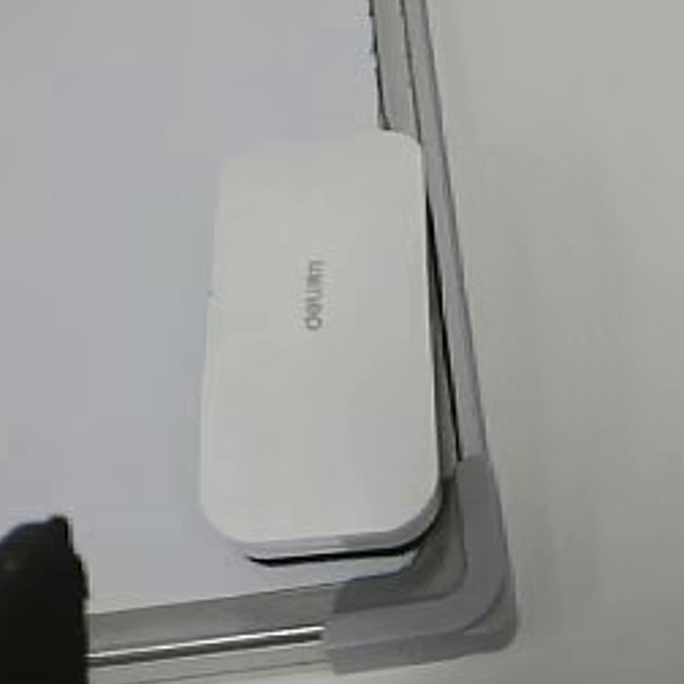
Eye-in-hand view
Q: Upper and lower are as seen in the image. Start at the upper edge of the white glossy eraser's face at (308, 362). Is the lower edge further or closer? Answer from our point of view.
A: closer
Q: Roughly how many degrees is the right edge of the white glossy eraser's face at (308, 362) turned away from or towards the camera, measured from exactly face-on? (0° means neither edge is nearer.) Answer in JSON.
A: {"direction": "towards", "degrees": 10}
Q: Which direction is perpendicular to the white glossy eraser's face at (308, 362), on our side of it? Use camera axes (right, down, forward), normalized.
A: x=-0.13, y=-0.56, z=-0.82
